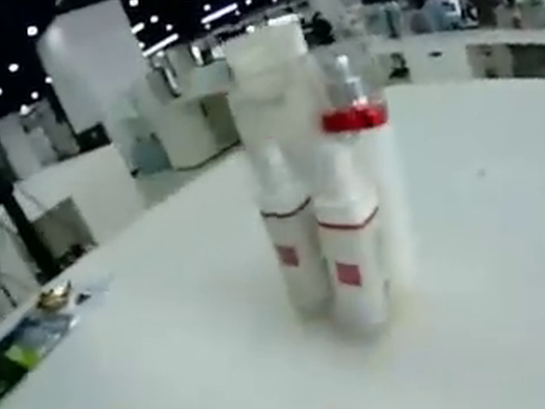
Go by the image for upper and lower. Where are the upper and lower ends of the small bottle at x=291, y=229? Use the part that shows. x=265, y=144 and x=314, y=315
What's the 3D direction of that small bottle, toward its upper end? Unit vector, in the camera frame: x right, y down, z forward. (-0.28, -0.91, -0.31)
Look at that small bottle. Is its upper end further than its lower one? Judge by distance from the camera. no
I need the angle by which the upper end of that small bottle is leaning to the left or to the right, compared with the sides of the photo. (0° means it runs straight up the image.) left by 16°
